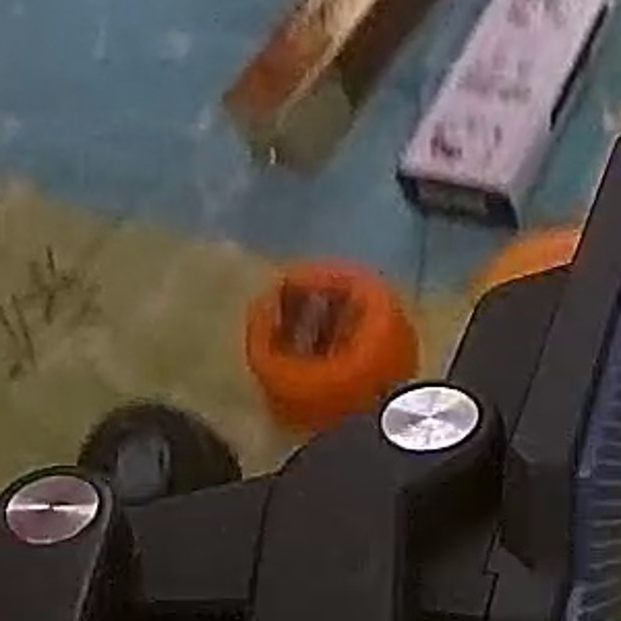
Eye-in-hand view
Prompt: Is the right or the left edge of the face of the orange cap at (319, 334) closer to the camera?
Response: Right.

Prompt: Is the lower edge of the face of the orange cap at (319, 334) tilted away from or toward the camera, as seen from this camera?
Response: Toward.

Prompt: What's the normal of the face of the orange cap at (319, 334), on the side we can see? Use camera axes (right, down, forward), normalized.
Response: x=-0.35, y=-0.56, z=-0.75

